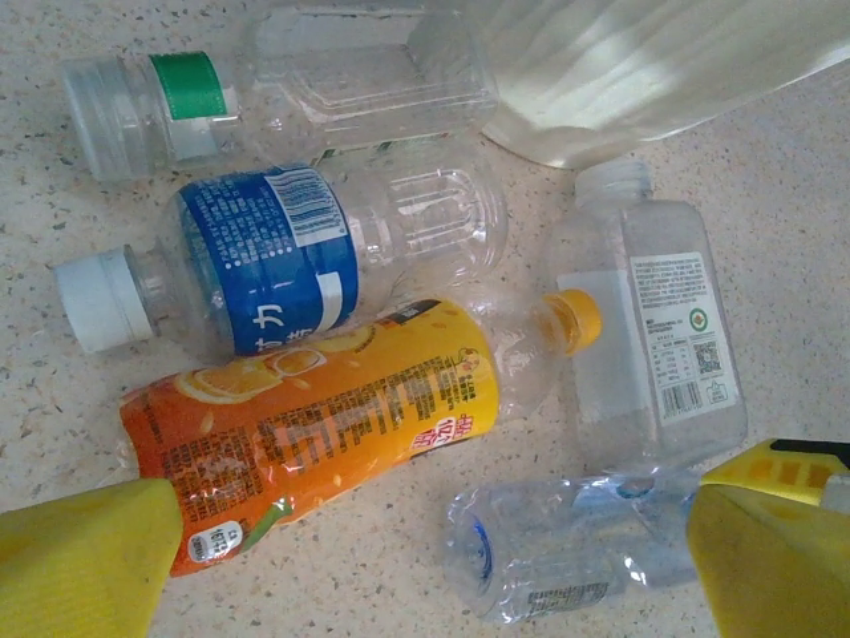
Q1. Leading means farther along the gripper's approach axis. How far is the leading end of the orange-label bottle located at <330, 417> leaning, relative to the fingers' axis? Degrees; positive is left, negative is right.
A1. -54

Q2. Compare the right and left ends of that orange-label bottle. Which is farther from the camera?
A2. The right end

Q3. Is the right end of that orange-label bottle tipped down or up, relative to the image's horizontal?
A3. Up

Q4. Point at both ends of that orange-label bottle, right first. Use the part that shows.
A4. <488, 348> and <145, 497>

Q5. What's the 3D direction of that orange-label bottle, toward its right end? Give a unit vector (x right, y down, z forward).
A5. [0.81, -0.30, 0.50]

